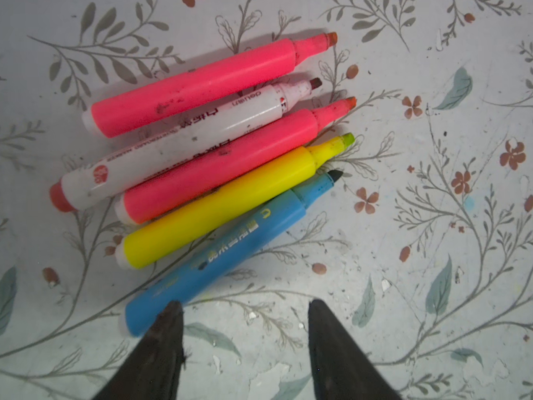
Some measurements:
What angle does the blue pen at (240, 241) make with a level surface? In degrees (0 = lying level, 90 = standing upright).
1 degree.
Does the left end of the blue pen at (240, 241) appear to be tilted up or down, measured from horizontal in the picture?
Down.
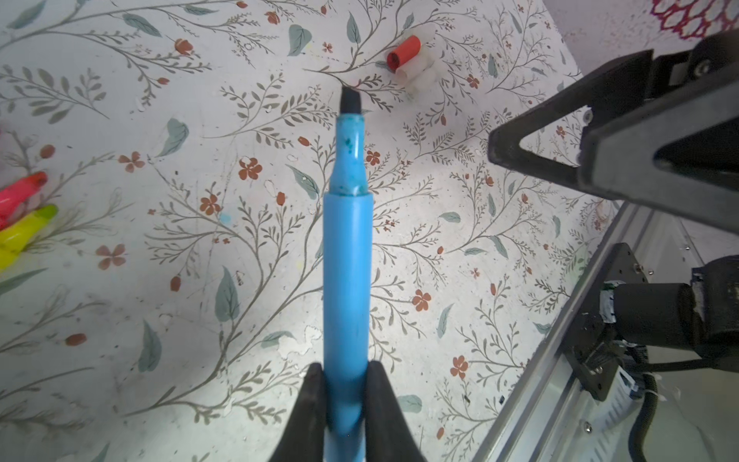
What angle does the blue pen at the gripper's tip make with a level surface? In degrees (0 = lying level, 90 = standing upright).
21 degrees.
